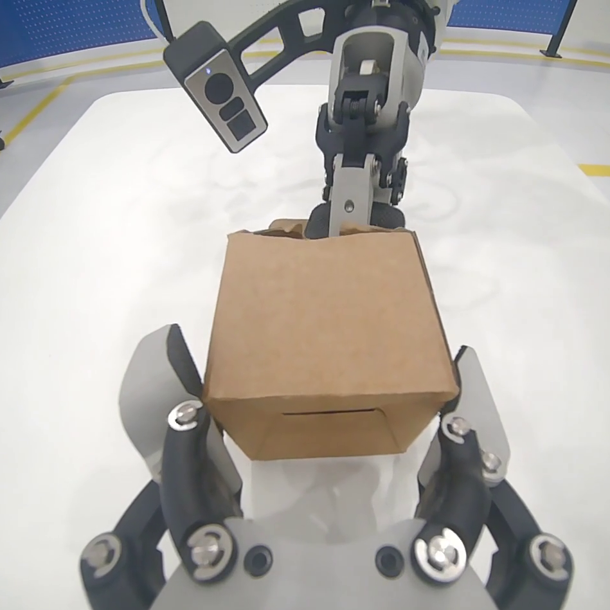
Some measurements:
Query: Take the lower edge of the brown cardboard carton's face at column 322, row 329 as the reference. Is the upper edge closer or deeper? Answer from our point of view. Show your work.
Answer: Normal (right, down, forward): x=-0.06, y=-0.67, z=-0.74
Result: Deeper
